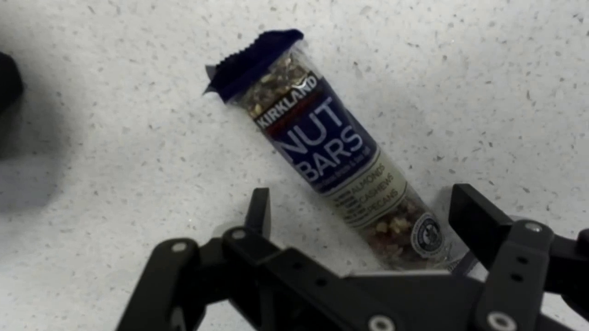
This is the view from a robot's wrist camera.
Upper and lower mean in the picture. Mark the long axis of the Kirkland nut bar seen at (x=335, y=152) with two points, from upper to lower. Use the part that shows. (x=238, y=38) and (x=436, y=271)
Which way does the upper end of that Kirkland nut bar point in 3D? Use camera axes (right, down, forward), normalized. (-0.65, -0.72, -0.26)
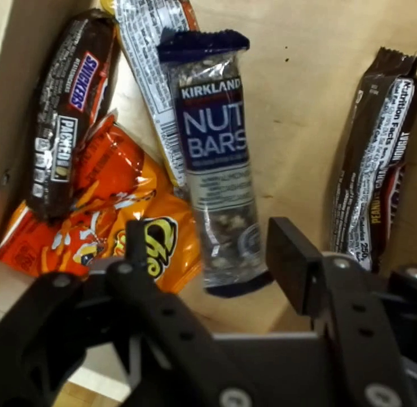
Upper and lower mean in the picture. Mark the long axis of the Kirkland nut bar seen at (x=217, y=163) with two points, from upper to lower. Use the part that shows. (x=196, y=24) and (x=237, y=297)
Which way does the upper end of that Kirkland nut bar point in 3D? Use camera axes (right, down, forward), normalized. (-0.15, -0.95, -0.29)
